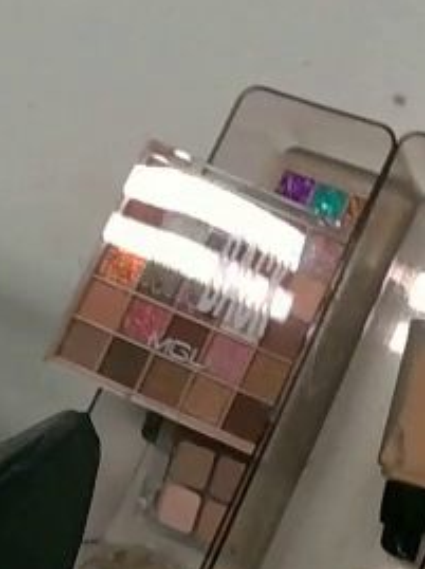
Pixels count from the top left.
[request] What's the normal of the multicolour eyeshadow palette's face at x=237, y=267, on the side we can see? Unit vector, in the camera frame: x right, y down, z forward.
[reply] x=-0.14, y=-0.14, z=-0.98
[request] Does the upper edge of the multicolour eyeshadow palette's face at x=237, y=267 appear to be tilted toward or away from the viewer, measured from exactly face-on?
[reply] away from the viewer
